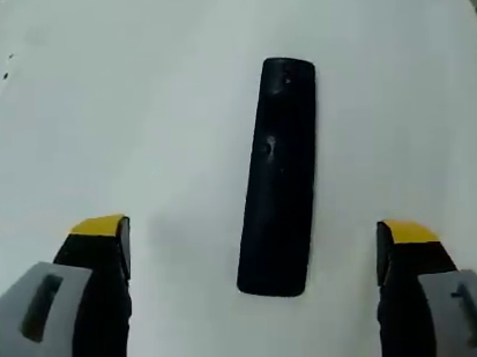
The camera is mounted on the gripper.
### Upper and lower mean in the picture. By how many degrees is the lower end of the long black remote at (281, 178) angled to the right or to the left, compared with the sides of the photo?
left by 6°

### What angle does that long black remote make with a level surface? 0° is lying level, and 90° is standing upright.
1°

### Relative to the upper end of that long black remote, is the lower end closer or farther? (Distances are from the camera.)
closer

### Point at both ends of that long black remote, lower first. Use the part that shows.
(266, 295) and (290, 58)

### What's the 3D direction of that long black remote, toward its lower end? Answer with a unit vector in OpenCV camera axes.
x=-0.15, y=0.98, z=-0.15

